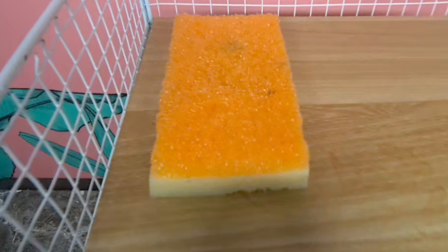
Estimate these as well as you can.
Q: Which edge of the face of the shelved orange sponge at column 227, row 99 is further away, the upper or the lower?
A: The upper edge.
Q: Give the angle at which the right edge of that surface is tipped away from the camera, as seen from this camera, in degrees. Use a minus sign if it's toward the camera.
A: -2
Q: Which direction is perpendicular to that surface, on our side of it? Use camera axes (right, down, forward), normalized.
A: x=-0.04, y=-0.68, z=-0.73
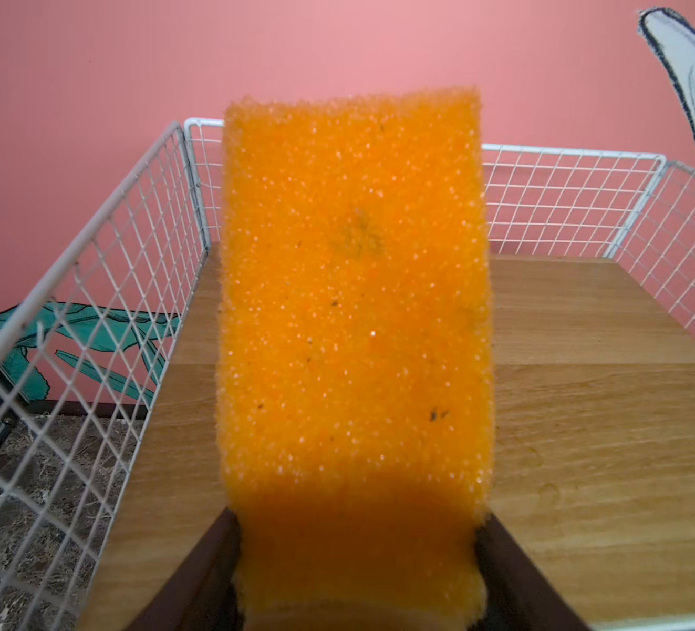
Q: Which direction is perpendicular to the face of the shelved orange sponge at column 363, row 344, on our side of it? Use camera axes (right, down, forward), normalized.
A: x=-0.03, y=-0.07, z=-1.00
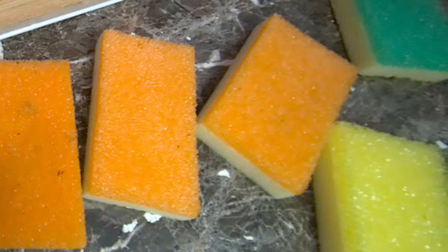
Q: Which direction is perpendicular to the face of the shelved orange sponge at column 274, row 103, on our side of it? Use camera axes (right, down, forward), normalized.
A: x=0.59, y=-0.32, z=-0.75
